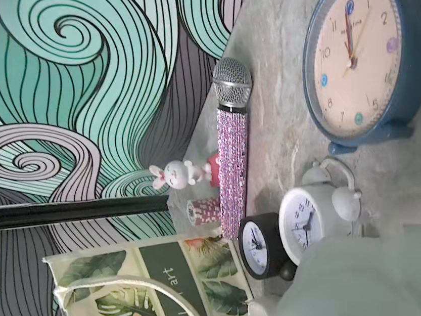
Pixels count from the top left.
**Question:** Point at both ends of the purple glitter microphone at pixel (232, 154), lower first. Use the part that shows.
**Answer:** (232, 238) and (233, 58)

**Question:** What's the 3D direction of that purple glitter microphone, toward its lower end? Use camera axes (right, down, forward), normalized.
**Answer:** x=-0.01, y=0.95, z=0.31

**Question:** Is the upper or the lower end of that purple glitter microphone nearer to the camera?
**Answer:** The upper end.

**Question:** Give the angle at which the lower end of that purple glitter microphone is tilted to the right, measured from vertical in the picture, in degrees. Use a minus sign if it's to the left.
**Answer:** 0

